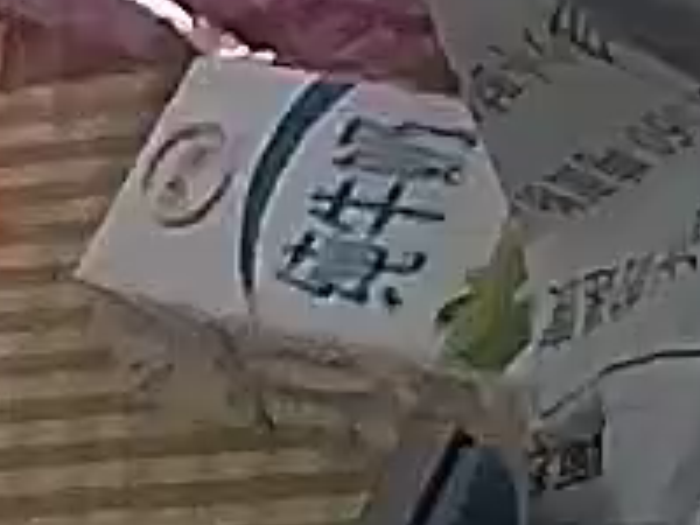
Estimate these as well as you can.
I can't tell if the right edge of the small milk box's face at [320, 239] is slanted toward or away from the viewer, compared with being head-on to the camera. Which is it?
Toward.

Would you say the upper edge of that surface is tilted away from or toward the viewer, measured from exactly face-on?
Away.

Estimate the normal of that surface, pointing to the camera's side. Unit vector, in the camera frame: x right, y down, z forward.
[-0.30, -0.55, -0.78]

